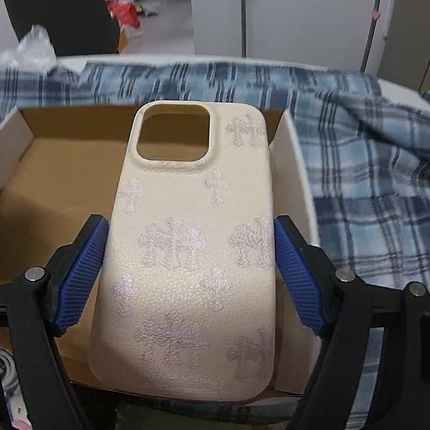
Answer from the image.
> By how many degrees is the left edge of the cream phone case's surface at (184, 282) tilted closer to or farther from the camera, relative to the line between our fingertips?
3° farther
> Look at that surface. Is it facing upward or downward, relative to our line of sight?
Up
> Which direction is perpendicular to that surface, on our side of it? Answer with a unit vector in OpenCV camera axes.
(0.04, -0.41, -0.91)
